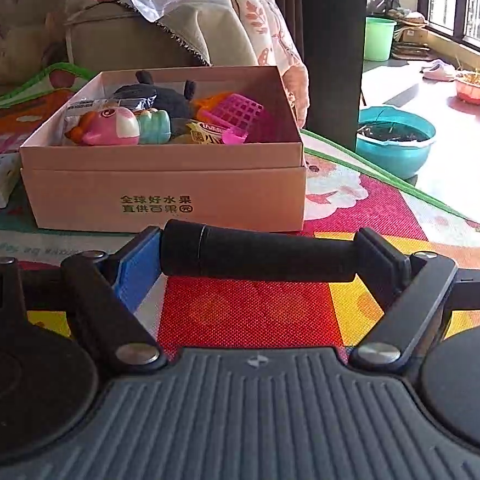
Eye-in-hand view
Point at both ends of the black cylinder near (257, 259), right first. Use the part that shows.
(356, 263) and (159, 250)
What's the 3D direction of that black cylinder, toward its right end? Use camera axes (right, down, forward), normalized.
(1.00, 0.07, -0.06)
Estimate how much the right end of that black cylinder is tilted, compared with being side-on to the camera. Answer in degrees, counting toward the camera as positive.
1
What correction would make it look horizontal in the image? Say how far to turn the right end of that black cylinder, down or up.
Turn it 4 degrees up
